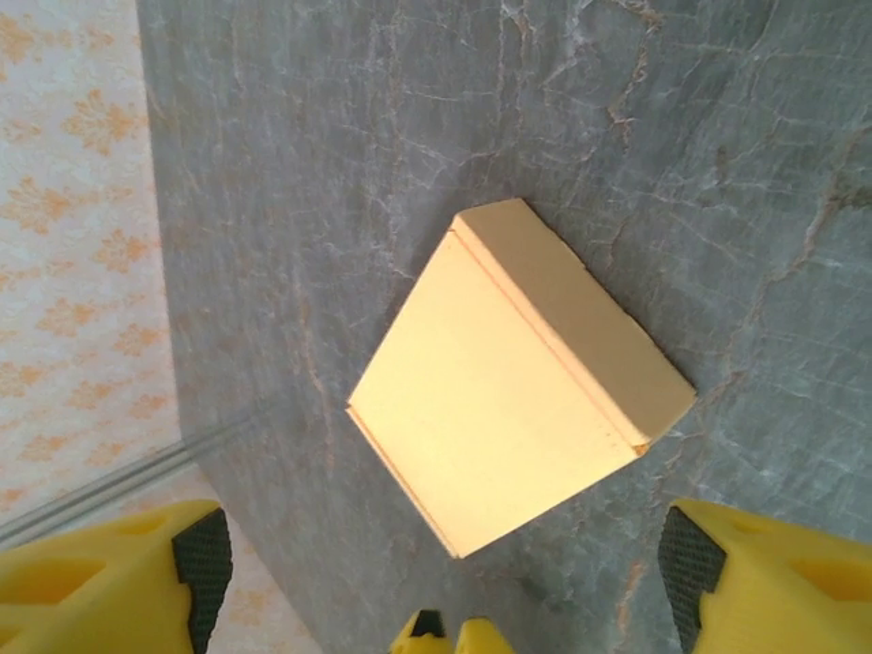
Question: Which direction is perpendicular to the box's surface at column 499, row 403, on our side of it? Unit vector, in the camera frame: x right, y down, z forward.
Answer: x=-0.71, y=0.34, z=-0.61

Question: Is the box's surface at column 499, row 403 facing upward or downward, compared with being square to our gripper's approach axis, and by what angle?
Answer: Downward by 2 degrees

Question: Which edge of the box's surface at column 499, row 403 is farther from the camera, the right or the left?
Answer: The left edge

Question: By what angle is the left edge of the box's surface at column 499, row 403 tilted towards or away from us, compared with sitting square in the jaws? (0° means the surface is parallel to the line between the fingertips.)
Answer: Away from us by 45 degrees

